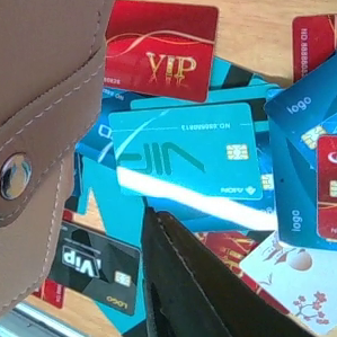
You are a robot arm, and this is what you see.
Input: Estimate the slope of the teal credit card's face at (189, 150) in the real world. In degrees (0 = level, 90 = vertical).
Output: 1°
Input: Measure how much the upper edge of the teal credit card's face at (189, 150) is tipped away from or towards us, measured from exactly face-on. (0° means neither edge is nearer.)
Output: 18° towards
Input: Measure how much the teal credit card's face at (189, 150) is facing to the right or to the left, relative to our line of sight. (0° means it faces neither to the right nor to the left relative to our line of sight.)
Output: 18° left
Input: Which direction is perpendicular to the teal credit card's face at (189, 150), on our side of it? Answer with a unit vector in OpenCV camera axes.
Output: (-0.34, 0.32, -0.88)
